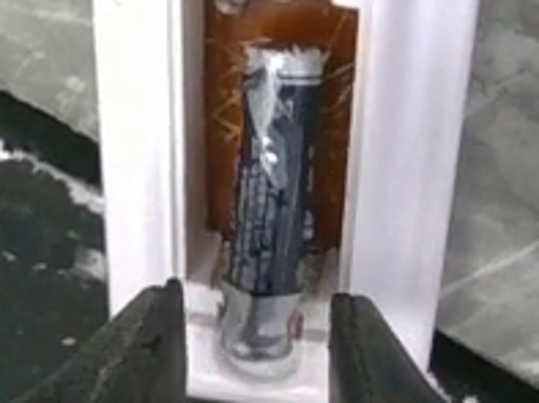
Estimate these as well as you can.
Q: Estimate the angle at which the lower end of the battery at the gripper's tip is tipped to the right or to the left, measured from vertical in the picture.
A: Left by 6°
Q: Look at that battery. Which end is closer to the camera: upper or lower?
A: Upper
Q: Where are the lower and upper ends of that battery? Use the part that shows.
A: (x=253, y=372) and (x=290, y=44)
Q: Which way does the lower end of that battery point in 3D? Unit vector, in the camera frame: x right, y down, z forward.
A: (-0.09, 0.83, 0.54)
